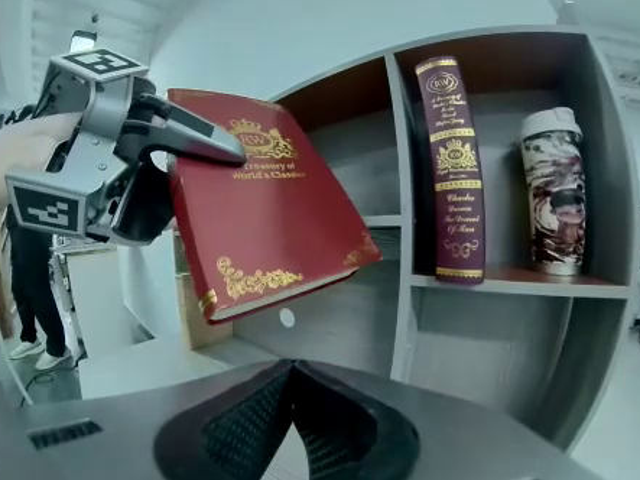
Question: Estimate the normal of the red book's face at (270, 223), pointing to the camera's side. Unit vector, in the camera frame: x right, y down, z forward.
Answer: [0.51, -0.53, -0.67]

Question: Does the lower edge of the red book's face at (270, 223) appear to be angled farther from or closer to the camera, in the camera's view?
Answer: closer

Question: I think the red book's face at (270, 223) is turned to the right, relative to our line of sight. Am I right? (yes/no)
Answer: yes

